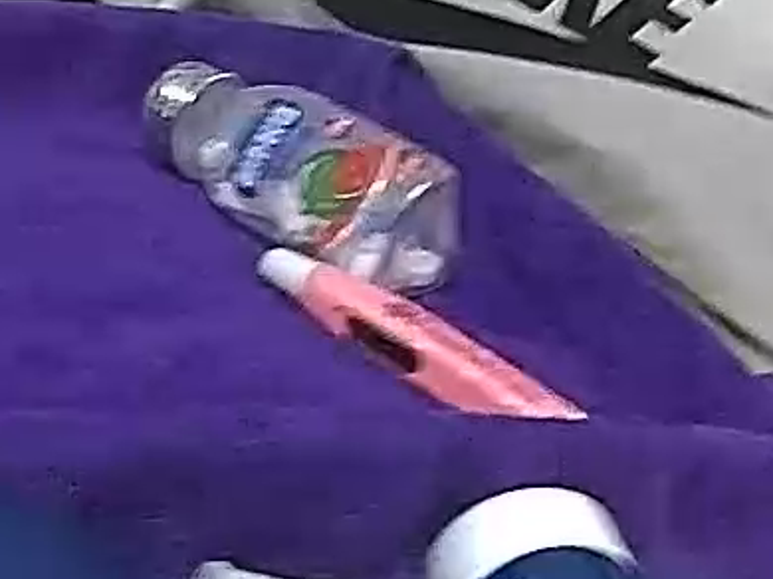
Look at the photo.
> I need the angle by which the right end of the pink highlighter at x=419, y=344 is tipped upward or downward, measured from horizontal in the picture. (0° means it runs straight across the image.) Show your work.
Ends: right x=575, y=437; left x=258, y=261
Result: 29 degrees down
